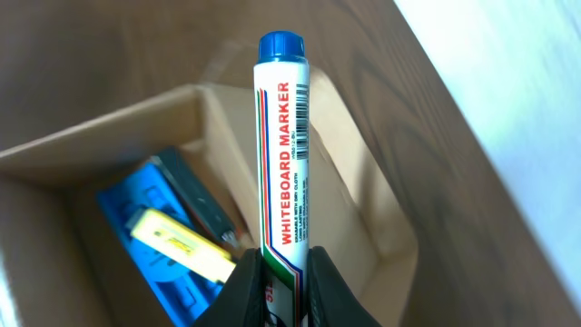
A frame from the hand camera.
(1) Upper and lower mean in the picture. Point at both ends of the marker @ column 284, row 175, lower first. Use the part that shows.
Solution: column 287, row 326 and column 281, row 31
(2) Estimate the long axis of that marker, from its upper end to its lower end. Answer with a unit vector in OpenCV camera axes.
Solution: (0.02, 0.99, 0.17)
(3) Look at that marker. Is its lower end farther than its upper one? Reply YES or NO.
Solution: YES
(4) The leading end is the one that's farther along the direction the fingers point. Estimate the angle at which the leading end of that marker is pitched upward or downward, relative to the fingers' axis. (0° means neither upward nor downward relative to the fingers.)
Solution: 75° up
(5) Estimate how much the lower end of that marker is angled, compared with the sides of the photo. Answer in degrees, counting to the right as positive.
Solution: 1
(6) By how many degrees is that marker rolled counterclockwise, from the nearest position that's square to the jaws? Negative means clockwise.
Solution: 1
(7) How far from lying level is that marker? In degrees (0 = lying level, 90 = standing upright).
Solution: 23°
